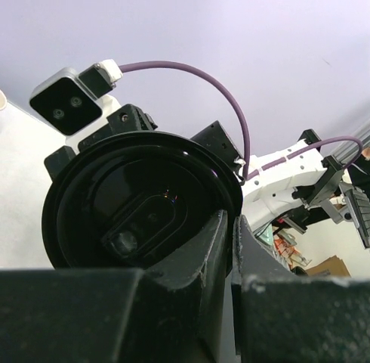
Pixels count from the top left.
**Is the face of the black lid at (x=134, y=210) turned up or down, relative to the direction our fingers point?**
Up

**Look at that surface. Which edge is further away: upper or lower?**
Lower

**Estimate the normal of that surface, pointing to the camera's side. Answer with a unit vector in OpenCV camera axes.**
(0.00, 0.16, -0.99)

